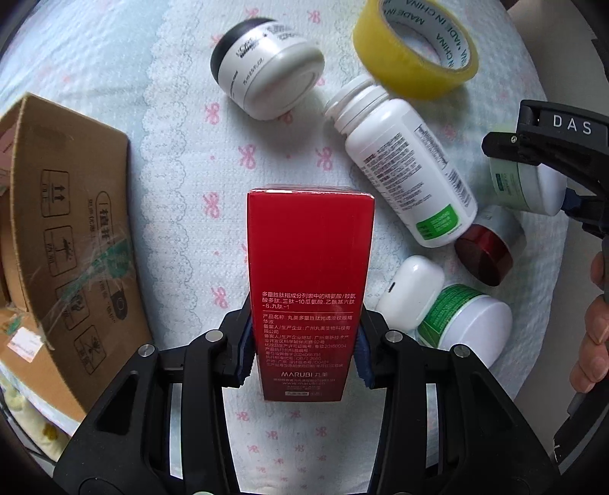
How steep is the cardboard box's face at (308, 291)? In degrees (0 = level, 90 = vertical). 7°
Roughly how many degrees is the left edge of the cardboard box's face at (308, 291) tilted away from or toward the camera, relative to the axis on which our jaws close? 1° toward
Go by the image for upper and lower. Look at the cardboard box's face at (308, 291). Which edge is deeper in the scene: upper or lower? lower
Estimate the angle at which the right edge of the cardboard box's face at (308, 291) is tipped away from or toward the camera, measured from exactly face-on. 3° away
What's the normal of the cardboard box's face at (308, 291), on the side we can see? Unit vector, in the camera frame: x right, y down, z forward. (0.03, 0.31, -0.95)
